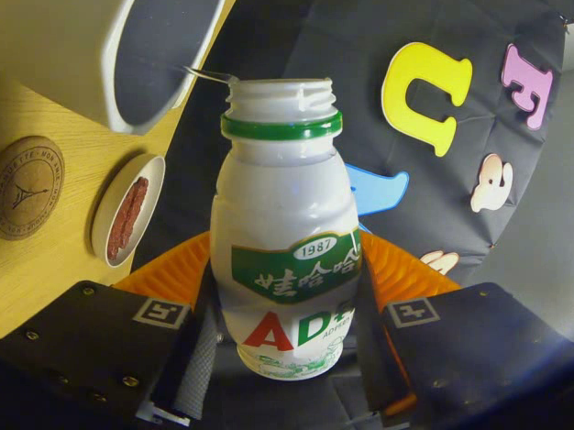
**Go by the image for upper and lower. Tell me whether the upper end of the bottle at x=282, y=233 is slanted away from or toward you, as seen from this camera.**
Toward

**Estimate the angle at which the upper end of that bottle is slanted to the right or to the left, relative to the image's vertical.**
Left by 2°

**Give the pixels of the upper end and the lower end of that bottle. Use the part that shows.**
x=279, y=79 and x=289, y=379

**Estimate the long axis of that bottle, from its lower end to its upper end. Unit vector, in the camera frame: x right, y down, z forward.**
[-0.02, -0.94, -0.34]

